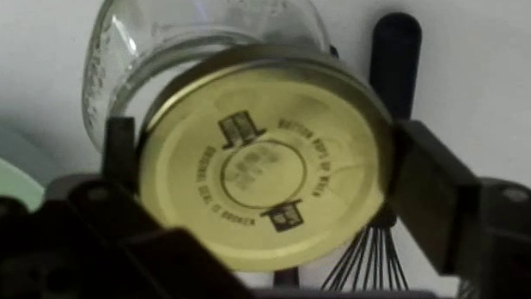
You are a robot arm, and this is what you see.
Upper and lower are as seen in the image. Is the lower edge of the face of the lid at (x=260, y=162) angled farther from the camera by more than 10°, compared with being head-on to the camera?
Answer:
Yep
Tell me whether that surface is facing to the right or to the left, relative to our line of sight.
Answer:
To the right
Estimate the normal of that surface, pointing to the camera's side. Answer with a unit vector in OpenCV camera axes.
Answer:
x=0.18, y=0.44, z=-0.88
